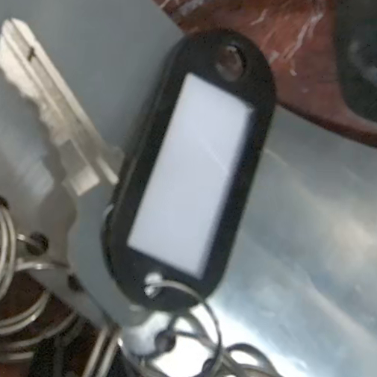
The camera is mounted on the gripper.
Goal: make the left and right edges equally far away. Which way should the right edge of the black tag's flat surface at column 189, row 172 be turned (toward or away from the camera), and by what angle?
Turn it 21° toward the camera
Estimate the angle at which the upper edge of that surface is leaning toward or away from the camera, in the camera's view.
4° toward
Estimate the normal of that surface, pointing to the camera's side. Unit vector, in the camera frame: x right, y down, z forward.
x=0.36, y=0.09, z=-0.93
